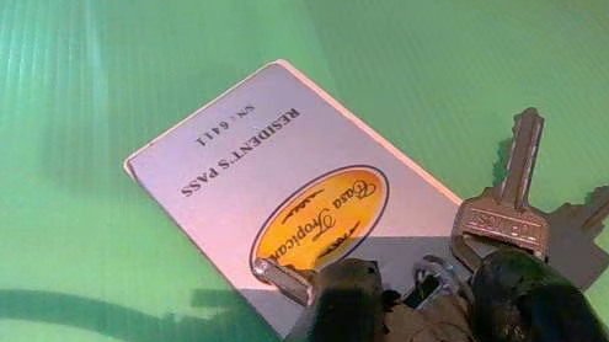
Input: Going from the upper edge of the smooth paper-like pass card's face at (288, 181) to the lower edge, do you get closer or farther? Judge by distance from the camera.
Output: Closer.
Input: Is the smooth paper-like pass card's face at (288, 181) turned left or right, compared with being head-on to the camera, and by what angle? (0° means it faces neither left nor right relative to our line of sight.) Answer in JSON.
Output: {"direction": "left", "degrees": 11}
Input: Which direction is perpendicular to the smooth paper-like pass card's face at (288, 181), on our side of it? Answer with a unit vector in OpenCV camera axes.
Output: x=-0.13, y=-0.61, z=-0.78
